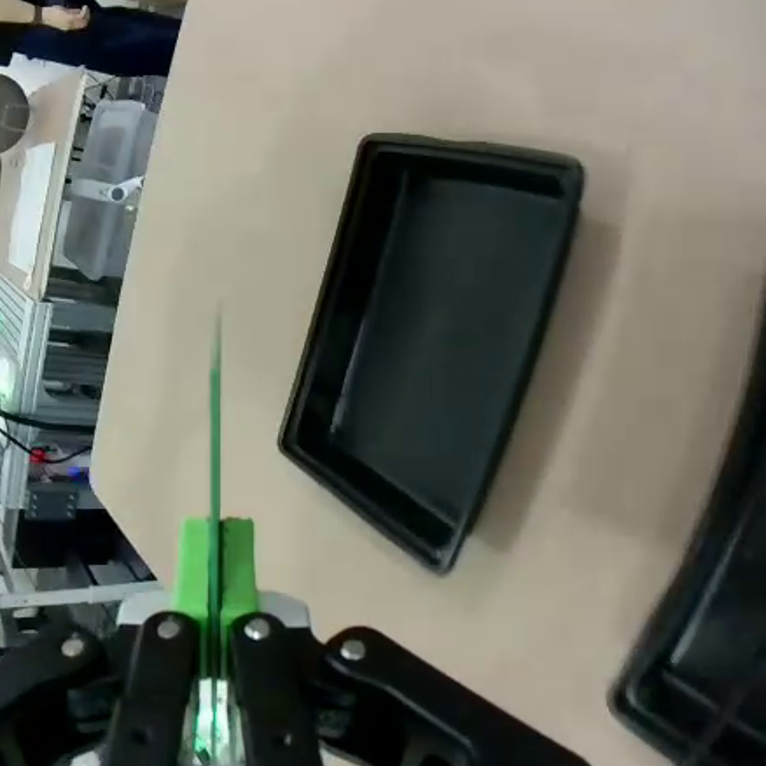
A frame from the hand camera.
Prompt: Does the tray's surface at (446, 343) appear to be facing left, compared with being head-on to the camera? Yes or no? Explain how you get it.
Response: Normal (right, down, forward): x=-0.68, y=-0.08, z=-0.73
Result: Yes.

